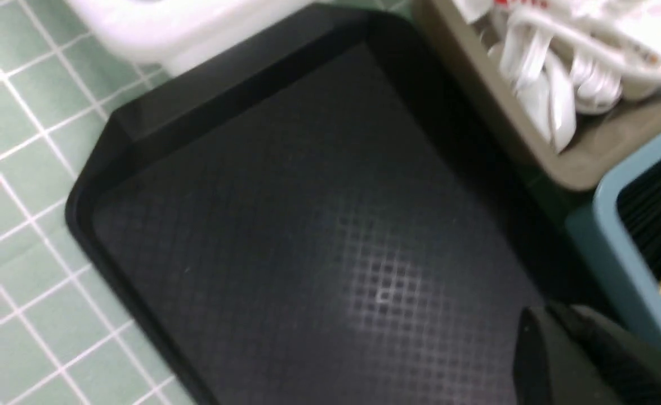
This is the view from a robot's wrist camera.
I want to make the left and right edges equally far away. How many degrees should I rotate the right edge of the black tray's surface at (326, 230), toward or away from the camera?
turn it toward the camera by 9 degrees
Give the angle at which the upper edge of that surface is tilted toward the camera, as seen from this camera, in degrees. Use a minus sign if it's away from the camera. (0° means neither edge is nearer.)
-6
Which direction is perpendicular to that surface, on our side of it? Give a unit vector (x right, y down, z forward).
(0.17, -0.16, -0.97)
